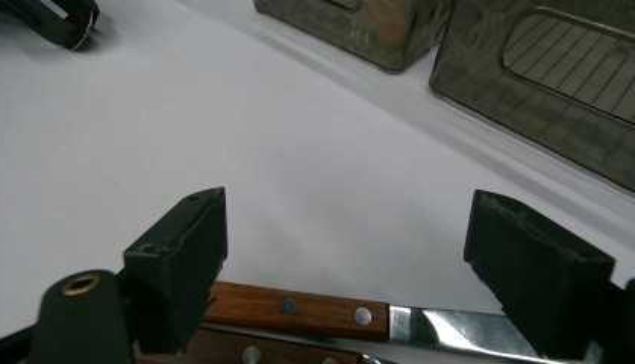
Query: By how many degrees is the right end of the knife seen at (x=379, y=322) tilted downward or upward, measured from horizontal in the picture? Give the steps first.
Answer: Ends: right (x=599, y=350); left (x=207, y=301)
Result: 7° down
